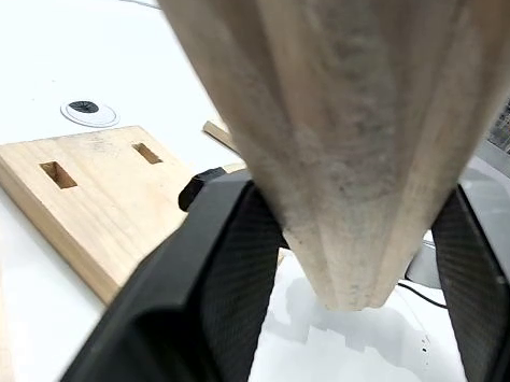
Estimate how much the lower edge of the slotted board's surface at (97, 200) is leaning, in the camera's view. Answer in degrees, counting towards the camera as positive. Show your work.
Normal (right, down, forward): [0.37, -0.72, -0.58]
Result: 46
